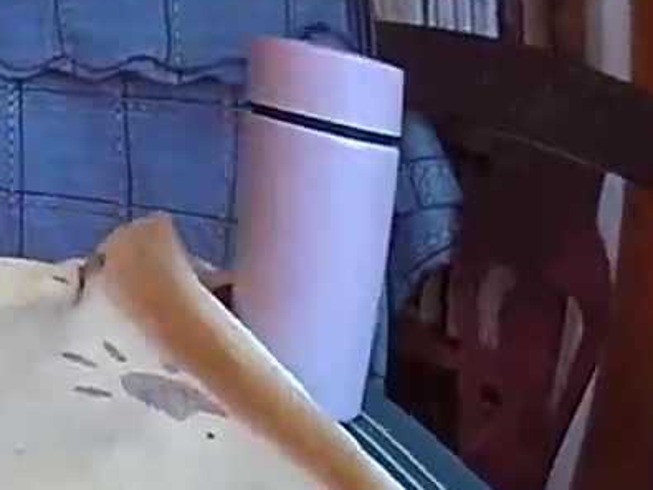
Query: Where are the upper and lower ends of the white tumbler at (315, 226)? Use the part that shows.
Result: (307, 41) and (308, 412)
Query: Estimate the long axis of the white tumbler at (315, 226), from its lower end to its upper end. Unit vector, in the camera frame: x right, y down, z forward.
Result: (0.09, -0.97, -0.23)
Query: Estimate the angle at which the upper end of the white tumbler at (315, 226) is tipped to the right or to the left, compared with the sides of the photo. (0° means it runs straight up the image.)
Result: 0 degrees
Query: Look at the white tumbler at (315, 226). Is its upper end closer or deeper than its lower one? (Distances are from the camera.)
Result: closer
